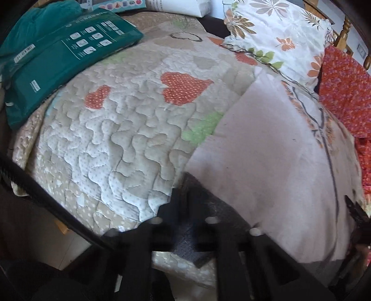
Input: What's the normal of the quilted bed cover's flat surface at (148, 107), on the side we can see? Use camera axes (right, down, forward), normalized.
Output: x=0.23, y=-0.47, z=-0.85
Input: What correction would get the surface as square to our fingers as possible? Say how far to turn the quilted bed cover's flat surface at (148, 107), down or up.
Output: Turn it down by 42 degrees.
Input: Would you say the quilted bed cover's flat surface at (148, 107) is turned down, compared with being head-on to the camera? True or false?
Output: False.
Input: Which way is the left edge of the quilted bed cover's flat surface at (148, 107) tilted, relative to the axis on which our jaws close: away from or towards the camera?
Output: Towards the camera.
